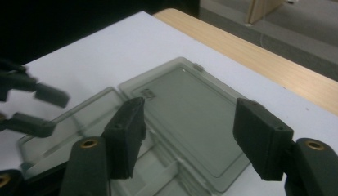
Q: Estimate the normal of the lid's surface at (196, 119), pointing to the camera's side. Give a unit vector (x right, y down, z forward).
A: x=-0.08, y=-0.63, z=-0.78
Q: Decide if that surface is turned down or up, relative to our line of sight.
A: up
